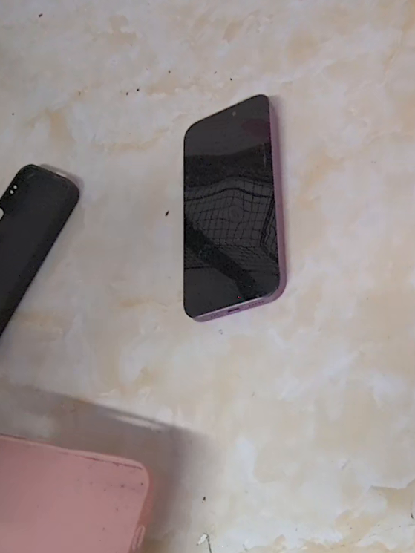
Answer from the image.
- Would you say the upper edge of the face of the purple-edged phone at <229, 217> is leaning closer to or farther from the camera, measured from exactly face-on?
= Farther from the camera
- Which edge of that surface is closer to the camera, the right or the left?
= The right edge
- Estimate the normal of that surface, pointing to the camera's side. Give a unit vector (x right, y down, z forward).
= (-0.56, -0.45, -0.70)
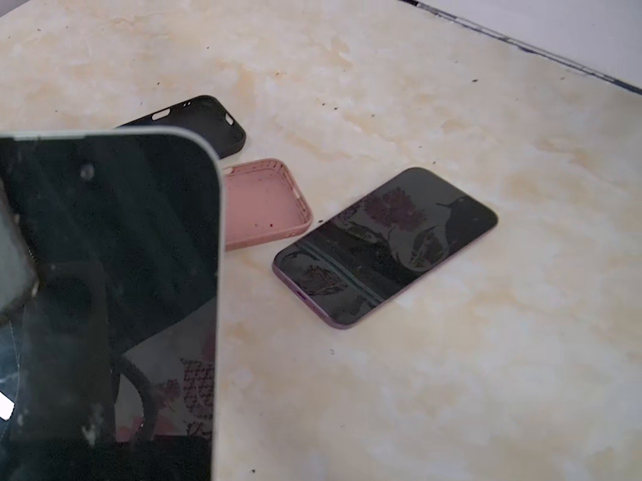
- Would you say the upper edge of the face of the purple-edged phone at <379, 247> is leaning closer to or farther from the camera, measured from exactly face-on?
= Farther from the camera
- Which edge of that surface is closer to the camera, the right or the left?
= The left edge
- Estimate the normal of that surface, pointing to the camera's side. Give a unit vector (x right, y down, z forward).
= (0.30, -0.62, -0.73)
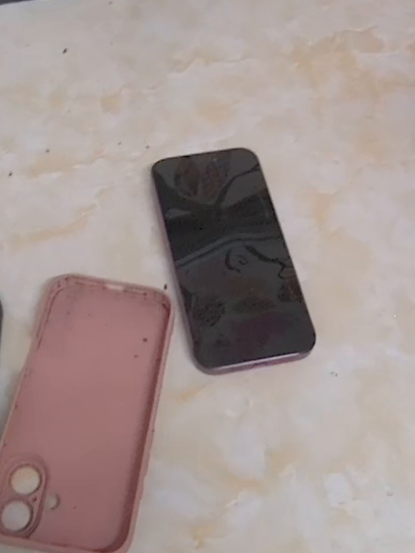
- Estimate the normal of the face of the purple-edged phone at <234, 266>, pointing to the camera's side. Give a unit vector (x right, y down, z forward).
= (0.07, -0.60, -0.79)
